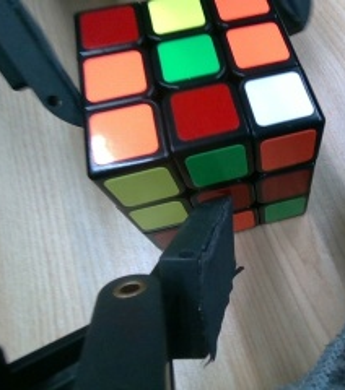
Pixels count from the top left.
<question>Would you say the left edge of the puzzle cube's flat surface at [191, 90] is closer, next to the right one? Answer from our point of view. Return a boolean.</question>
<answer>False</answer>
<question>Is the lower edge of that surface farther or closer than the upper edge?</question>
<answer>Closer</answer>
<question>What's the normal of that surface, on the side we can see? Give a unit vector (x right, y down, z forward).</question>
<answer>x=-0.28, y=-0.44, z=-0.85</answer>
